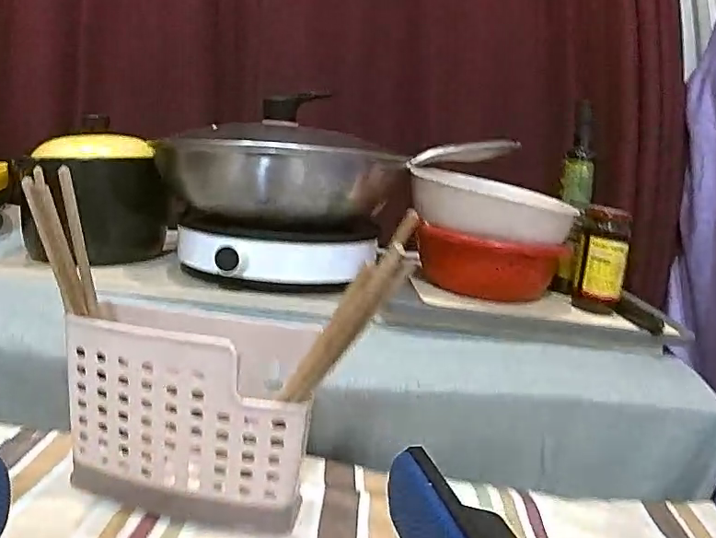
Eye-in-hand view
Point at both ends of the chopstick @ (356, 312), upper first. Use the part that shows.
(424, 218) and (285, 404)
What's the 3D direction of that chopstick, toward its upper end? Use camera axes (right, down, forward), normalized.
x=0.52, y=-0.74, z=-0.43
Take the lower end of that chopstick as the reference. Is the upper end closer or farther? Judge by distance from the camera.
closer
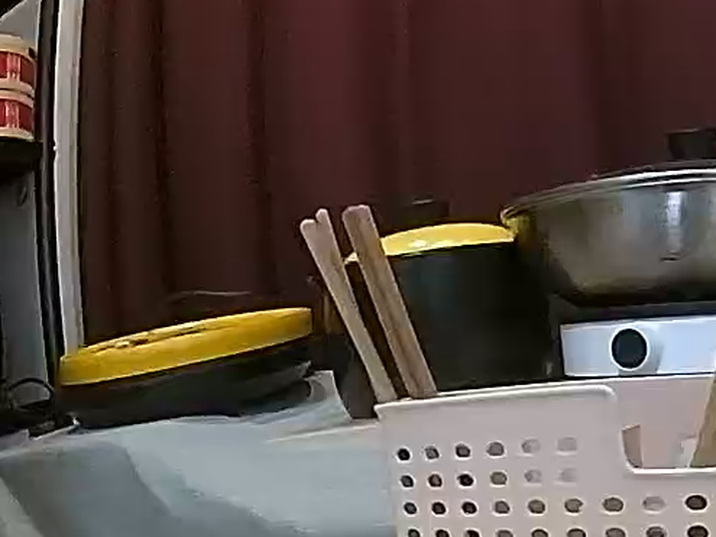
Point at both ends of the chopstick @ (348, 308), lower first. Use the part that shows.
(389, 403) and (309, 214)
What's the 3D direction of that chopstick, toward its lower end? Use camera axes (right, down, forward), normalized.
x=0.40, y=0.92, z=0.05
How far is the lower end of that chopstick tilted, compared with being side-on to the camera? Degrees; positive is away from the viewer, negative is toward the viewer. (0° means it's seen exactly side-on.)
5
